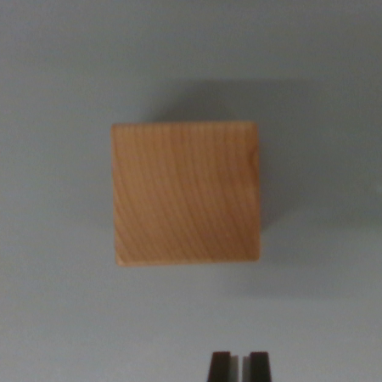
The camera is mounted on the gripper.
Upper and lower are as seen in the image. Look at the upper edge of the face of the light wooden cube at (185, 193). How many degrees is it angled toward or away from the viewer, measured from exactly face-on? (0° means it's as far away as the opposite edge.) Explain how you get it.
Normal (right, down, forward): [-0.04, 0.03, -1.00]
Result: 2° toward the viewer.
